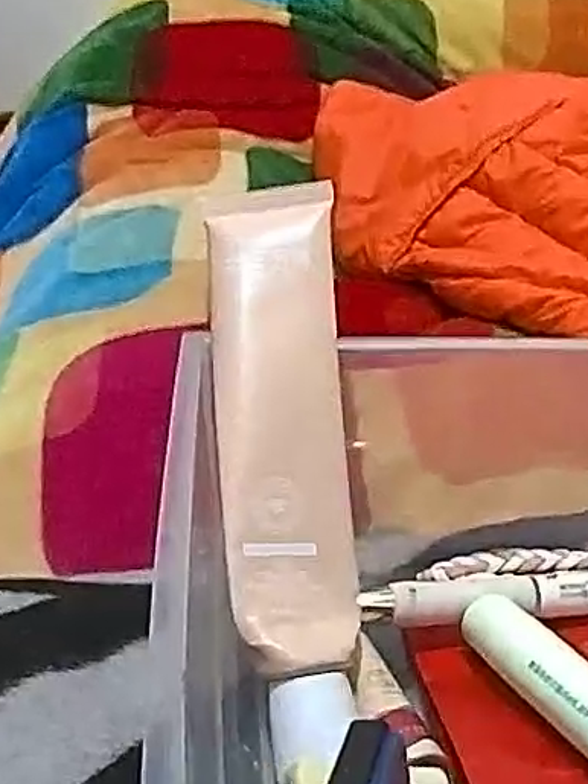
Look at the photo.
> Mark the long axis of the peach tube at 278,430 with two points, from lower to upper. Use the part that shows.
297,673 and 273,187
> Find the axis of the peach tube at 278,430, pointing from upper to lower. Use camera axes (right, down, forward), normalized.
(0.05, 0.92, -0.39)
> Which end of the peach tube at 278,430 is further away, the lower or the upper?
upper
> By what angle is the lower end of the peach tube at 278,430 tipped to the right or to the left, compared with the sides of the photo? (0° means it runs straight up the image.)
right by 3°
